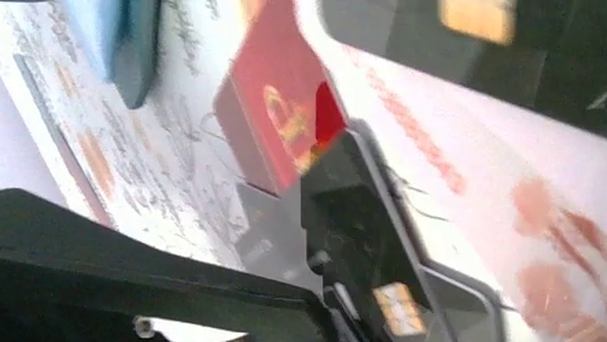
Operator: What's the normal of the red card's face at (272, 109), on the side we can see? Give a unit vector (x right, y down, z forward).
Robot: [-0.87, 0.32, -0.37]
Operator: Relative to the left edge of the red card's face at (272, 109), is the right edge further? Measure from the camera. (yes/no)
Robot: no
